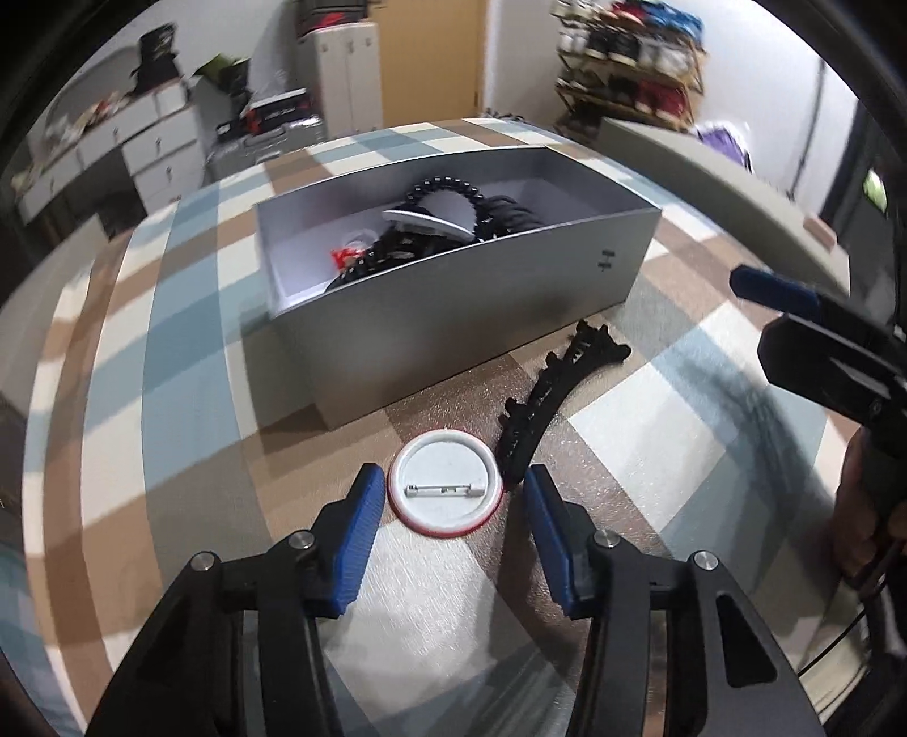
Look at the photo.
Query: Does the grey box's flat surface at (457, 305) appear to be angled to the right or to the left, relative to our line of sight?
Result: to the right
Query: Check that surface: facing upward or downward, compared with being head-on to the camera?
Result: downward
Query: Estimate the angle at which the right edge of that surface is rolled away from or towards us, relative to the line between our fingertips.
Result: 30 degrees away from us
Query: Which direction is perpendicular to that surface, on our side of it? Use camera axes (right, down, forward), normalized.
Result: [0.49, 0.69, -0.53]
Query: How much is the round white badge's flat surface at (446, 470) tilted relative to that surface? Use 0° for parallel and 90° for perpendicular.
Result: 89 degrees
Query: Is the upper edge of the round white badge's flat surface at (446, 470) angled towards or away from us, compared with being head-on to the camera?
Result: away from us
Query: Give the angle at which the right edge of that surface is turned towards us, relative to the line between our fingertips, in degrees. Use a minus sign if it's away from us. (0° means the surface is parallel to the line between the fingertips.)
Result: 0
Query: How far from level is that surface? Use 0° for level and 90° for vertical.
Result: 2 degrees
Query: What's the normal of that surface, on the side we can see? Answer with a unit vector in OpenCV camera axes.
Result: [0.01, -0.63, -0.78]
